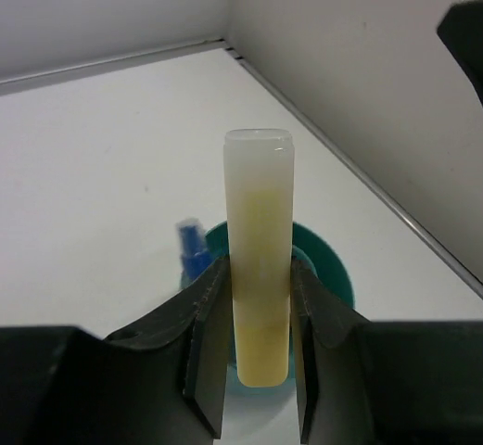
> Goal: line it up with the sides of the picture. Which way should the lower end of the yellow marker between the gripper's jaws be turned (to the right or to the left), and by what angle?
Turn it left by 2 degrees.
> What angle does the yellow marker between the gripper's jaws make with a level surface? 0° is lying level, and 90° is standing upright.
54 degrees.
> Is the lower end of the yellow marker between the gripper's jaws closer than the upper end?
No.
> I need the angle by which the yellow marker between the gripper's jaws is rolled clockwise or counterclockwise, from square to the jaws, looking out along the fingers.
0 degrees.
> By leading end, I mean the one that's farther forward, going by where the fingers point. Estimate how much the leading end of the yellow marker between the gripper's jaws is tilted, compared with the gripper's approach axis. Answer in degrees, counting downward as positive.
-62
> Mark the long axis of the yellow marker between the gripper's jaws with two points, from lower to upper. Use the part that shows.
x=264, y=387 and x=255, y=129
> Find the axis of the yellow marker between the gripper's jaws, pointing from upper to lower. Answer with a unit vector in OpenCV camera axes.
[0.05, 0.93, 0.37]
